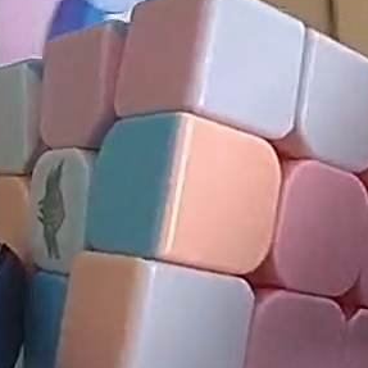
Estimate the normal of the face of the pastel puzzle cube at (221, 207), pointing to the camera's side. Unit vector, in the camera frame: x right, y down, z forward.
[0.55, 0.04, -0.84]
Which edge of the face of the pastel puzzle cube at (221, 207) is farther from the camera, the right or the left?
Right
